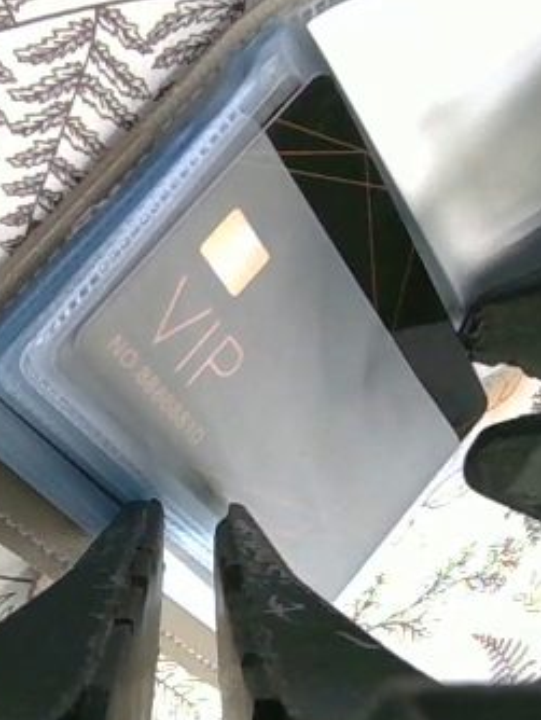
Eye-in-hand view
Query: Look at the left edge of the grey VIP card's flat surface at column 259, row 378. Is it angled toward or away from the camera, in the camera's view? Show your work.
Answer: Normal (right, down, forward): x=0.57, y=0.33, z=-0.75
Result: toward
